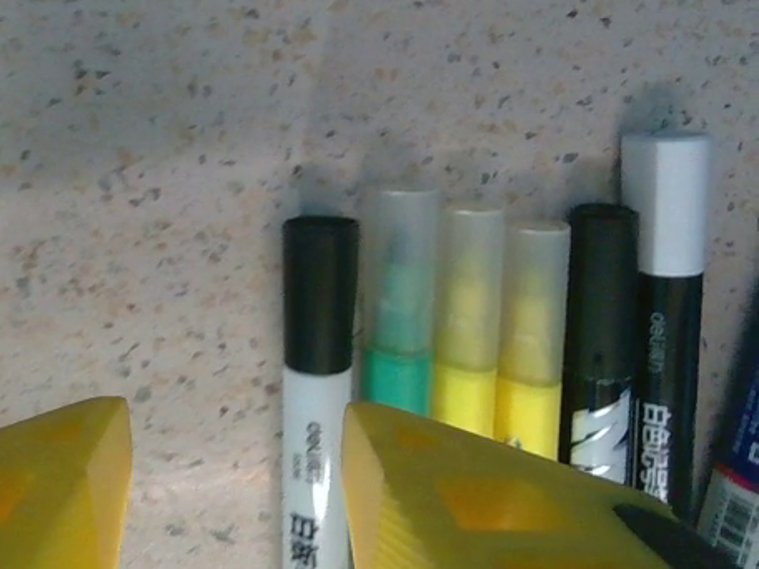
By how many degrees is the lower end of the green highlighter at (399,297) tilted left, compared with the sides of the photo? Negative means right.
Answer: 3
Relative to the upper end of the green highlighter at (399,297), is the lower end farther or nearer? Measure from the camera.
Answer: Farther
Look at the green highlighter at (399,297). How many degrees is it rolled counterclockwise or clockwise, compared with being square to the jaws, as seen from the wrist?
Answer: 0 deg
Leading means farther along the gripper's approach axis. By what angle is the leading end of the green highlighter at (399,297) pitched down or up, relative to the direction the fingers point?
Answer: Up by 73 deg
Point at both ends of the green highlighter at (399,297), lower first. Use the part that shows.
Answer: (394,411) and (404,187)
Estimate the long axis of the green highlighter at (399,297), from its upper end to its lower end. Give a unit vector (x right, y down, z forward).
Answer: [-0.05, 0.95, 0.30]
